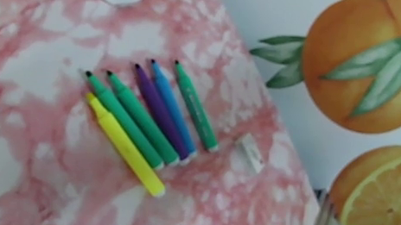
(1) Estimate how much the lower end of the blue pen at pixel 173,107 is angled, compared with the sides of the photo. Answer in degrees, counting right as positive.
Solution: 24
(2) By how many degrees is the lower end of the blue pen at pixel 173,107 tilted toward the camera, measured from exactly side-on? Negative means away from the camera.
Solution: 4
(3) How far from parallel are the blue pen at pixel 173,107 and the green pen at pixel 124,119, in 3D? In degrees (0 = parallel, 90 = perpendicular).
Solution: 20°
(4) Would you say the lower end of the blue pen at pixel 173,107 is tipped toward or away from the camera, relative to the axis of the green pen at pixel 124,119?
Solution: Toward
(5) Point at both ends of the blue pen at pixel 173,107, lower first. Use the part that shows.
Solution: 194,155 and 151,59
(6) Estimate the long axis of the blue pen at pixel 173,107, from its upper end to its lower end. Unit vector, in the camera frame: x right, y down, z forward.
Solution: x=0.41, y=0.91, z=-0.03
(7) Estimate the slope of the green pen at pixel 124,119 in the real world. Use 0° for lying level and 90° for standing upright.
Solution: 2°
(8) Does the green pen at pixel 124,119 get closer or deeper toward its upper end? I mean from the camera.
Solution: Closer
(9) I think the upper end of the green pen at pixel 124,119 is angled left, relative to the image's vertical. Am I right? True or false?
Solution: True
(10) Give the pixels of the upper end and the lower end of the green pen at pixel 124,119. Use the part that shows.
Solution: 87,71 and 161,168
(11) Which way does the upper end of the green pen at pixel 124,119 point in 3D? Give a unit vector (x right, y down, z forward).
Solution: x=-0.56, y=-0.79, z=-0.26
